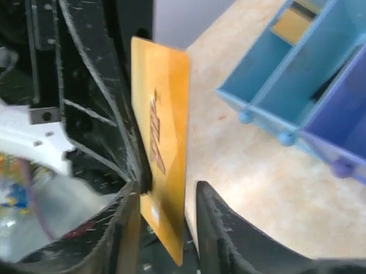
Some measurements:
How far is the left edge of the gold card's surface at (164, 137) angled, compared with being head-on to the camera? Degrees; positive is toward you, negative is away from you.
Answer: -62
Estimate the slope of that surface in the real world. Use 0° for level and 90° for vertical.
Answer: 38 degrees
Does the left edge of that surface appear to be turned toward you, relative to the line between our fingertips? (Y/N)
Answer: N
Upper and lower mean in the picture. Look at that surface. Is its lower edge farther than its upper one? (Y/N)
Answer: Y
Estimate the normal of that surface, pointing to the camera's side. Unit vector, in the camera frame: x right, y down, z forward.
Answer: [-0.85, 0.15, -0.51]
